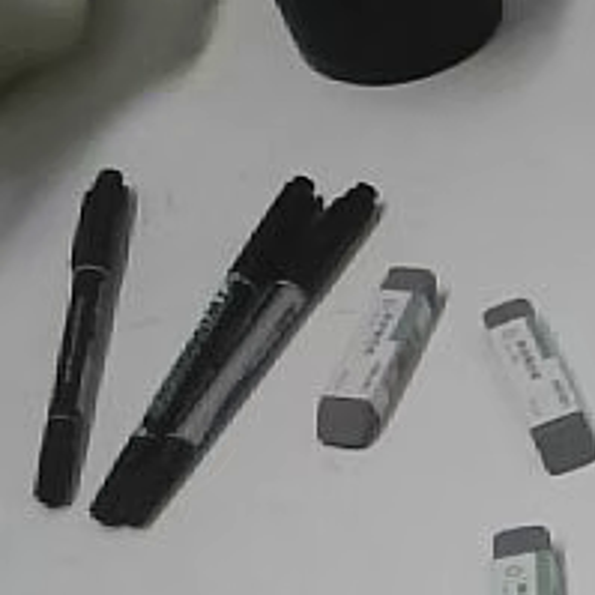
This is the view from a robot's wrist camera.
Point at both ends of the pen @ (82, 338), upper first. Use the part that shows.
(113, 170) and (51, 507)

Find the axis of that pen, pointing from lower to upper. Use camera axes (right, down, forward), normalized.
[0.07, -0.73, 0.68]

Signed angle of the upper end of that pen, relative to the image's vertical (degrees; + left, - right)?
-10

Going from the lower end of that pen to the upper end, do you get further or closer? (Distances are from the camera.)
further

